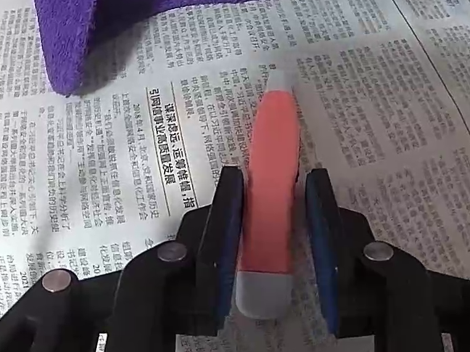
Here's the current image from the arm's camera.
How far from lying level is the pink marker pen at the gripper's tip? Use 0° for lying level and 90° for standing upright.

1 degree.

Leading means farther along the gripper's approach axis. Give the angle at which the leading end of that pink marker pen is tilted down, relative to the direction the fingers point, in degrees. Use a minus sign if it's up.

-43

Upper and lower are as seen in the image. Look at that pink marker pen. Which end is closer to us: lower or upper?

Lower.

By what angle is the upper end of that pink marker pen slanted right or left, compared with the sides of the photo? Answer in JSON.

{"direction": "right", "degrees": 4}

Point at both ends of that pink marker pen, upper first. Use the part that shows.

(279, 70) and (260, 319)

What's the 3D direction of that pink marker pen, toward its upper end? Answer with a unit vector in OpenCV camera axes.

x=0.11, y=-0.95, z=0.29

